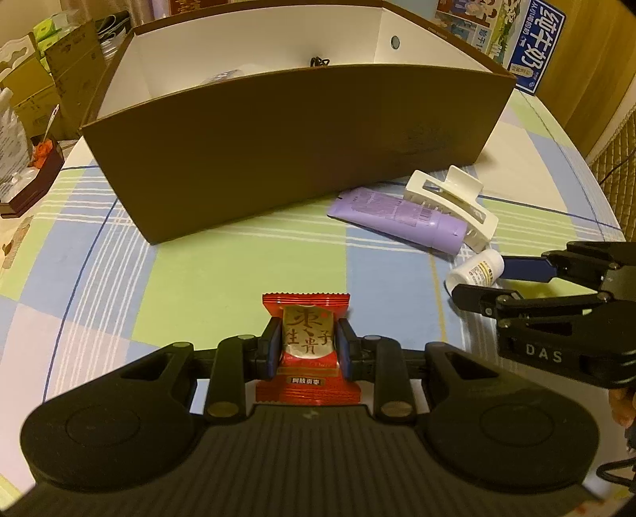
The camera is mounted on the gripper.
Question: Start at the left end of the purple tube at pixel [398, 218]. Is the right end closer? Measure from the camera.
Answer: Yes.

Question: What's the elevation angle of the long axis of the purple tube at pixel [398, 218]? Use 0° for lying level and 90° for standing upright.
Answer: 14 degrees.

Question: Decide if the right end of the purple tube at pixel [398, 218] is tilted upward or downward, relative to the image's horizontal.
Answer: Down.

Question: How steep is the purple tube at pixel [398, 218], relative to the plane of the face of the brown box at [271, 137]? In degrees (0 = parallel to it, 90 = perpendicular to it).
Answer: 49 degrees.

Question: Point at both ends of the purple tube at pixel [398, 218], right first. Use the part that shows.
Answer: [463, 240] and [331, 197]

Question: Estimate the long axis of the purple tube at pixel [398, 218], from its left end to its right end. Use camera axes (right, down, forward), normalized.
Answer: (0.85, 0.34, -0.40)

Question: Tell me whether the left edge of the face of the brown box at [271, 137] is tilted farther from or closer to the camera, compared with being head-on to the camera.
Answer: Closer.

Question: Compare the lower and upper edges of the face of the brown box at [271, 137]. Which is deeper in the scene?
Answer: Lower.

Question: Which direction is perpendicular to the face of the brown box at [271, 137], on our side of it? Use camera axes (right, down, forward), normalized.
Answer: (0.36, 0.83, -0.43)

